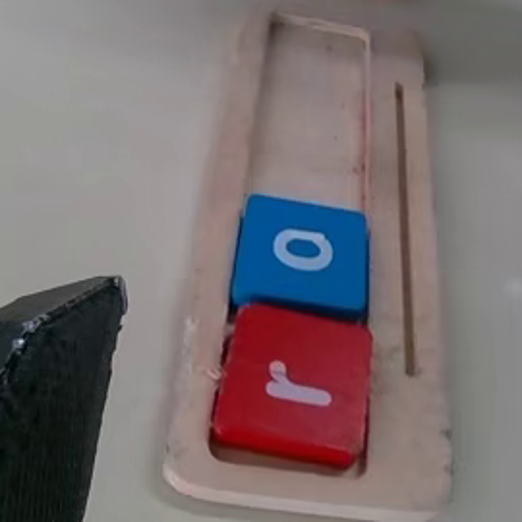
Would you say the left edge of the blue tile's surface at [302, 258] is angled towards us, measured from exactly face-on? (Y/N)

Y

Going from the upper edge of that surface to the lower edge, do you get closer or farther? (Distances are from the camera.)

Closer

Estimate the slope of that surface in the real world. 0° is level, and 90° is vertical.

2 deg

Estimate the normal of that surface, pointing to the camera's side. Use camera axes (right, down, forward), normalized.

[0.14, -0.62, -0.78]

